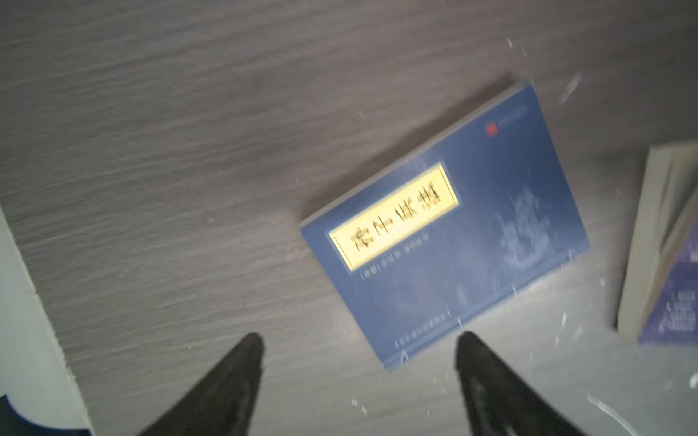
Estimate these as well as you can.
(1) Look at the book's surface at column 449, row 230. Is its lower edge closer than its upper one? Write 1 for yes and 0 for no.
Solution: 0
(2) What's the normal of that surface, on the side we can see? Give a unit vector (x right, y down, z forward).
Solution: x=0.01, y=0.19, z=-0.98
